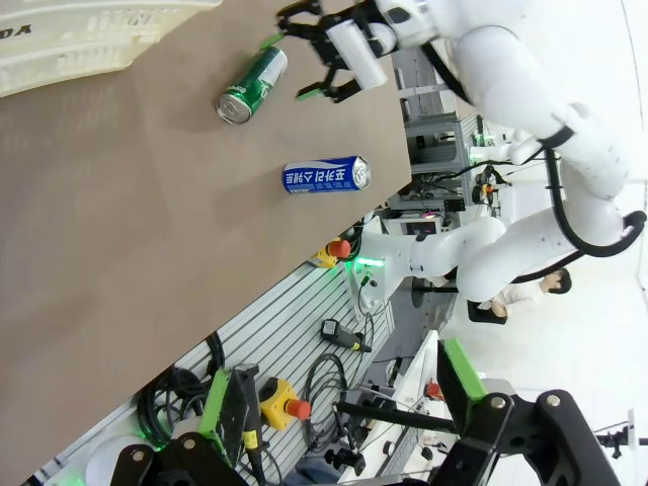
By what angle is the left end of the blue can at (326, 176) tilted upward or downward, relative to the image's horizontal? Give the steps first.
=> Ends: left (281, 180); right (370, 173)
Result: down by 5 deg
